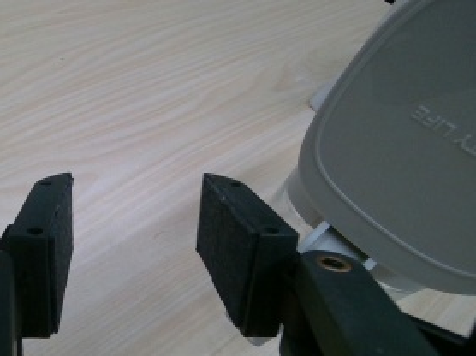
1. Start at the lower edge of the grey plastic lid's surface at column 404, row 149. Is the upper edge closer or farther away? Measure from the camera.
closer
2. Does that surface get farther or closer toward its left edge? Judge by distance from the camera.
farther
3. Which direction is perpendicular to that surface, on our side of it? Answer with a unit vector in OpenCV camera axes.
(-0.56, 0.42, -0.71)
